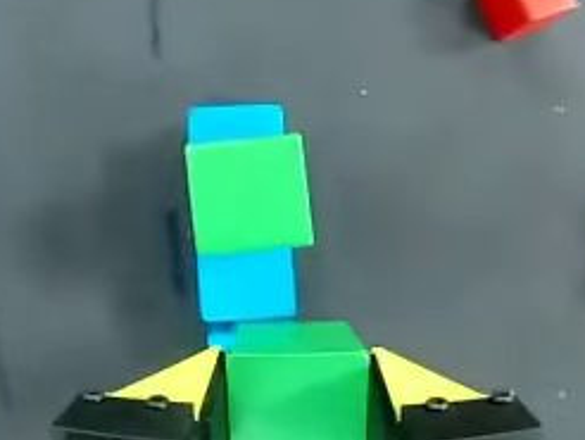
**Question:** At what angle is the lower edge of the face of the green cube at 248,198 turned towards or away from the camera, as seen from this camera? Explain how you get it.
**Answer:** Normal (right, down, forward): [0.08, 0.01, -1.00]
Result: towards by 2 deg

